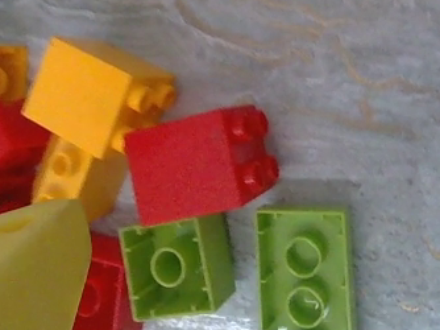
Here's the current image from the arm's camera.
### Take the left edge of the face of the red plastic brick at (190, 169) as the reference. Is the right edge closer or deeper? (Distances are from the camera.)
closer

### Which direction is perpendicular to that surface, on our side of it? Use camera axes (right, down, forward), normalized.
[-0.41, 0.16, -0.90]

